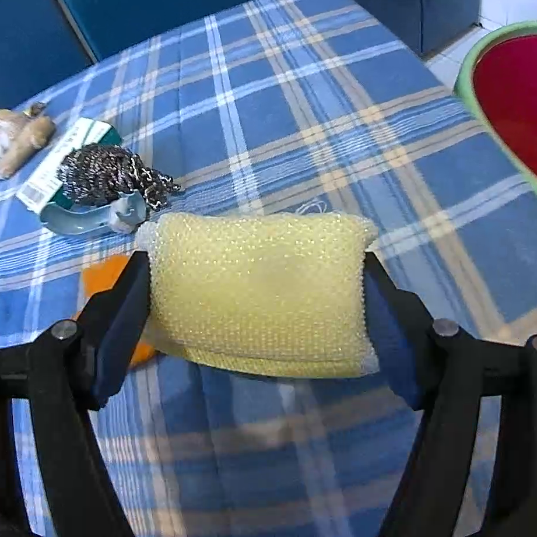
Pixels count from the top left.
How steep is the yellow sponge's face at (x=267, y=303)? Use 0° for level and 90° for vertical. 23°
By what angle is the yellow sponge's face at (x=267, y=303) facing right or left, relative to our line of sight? 6° left
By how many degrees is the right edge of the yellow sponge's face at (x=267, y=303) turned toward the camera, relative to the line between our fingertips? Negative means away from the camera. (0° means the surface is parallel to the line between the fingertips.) 8
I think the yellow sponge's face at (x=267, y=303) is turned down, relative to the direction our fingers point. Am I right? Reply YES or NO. NO
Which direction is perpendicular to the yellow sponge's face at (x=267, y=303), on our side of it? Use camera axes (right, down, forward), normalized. [-0.10, -0.07, -0.99]
